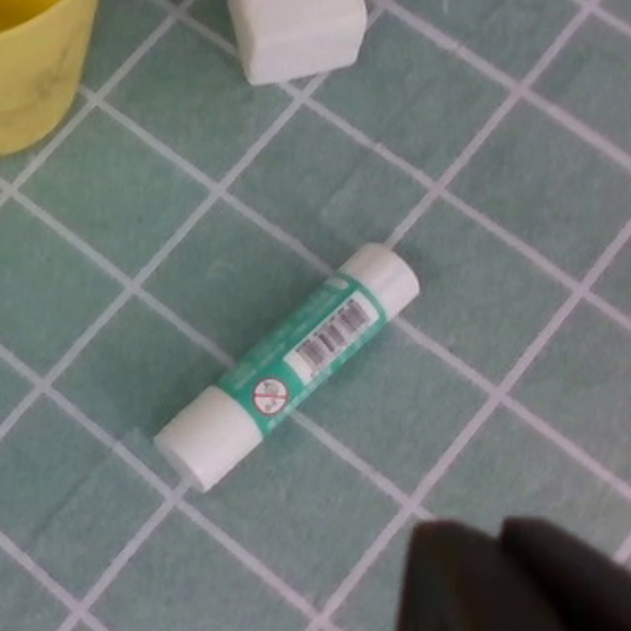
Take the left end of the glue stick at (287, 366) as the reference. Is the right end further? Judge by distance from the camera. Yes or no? yes
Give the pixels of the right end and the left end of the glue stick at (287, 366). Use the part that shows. (402, 260) and (178, 469)
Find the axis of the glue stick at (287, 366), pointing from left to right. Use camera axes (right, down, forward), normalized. (0.67, -0.65, 0.35)
